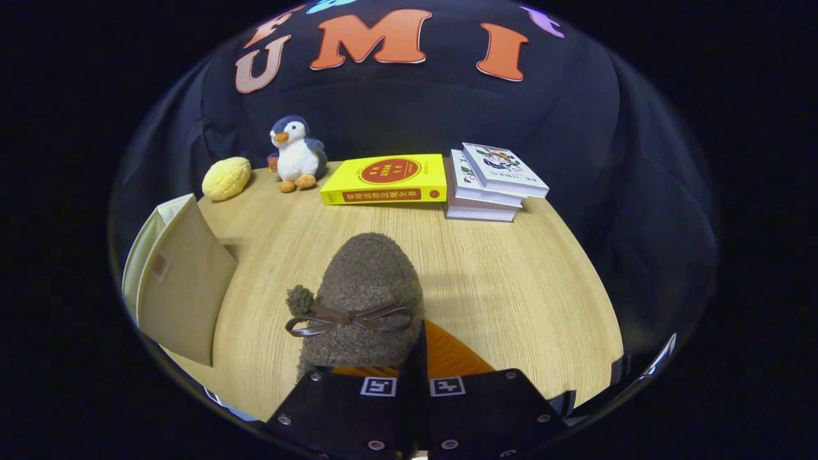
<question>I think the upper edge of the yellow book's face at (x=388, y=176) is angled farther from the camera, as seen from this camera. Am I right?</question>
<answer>yes</answer>
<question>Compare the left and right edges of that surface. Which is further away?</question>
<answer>left</answer>
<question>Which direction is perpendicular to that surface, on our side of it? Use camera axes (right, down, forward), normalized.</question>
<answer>(-0.08, -0.70, -0.71)</answer>
